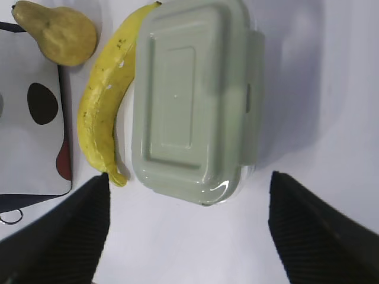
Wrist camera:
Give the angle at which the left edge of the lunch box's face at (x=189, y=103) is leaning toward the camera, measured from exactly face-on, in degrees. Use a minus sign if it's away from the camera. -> -39
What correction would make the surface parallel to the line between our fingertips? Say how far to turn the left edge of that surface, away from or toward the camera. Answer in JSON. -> {"turn": "toward", "degrees": 40}
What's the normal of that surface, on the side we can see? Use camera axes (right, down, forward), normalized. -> x=-0.62, y=0.03, z=-0.78
